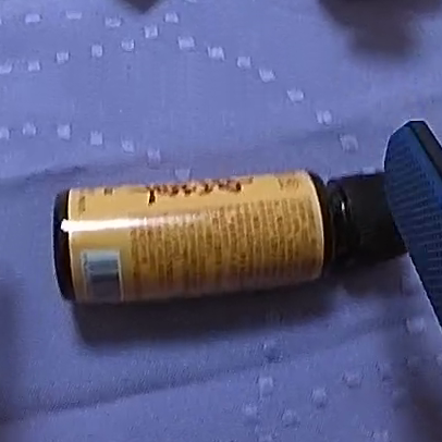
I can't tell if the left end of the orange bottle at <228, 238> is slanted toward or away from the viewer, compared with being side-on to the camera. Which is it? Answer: Toward the viewer
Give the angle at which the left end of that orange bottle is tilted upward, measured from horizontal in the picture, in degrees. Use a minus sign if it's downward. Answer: -6
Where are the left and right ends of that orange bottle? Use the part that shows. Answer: <54, 250> and <400, 214>
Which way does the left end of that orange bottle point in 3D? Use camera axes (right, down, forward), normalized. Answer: [-0.98, 0.09, -0.15]
